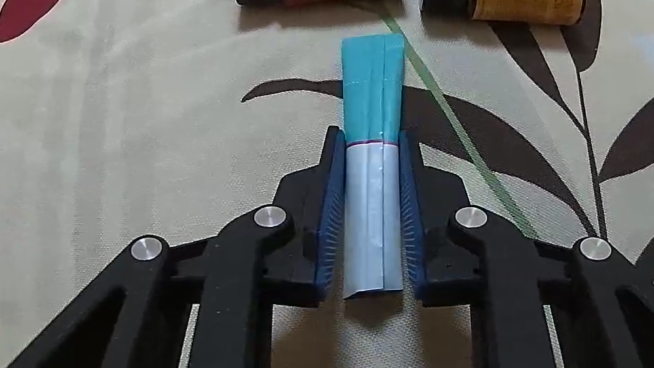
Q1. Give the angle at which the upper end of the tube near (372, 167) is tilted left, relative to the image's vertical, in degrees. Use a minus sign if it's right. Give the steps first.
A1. Ends: upper (373, 35); lower (372, 297)
Result: 0

